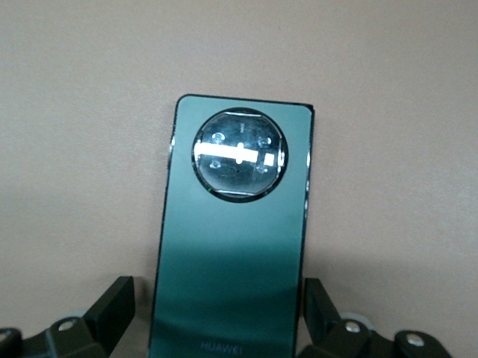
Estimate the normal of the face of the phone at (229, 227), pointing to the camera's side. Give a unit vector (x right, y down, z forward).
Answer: x=-0.02, y=-0.09, z=-1.00
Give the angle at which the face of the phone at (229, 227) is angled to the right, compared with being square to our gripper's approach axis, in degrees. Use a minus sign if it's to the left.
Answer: -1
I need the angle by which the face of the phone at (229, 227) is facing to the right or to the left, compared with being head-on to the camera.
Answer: 3 degrees left
